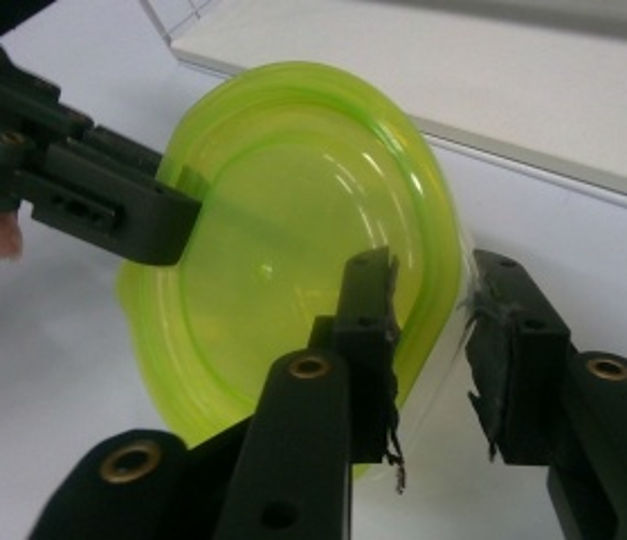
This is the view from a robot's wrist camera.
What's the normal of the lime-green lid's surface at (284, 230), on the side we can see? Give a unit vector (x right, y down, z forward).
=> x=-0.39, y=-0.09, z=-0.92
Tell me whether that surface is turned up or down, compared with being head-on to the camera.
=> up
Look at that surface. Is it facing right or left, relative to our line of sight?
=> left
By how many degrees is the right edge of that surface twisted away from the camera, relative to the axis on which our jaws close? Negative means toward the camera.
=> -16
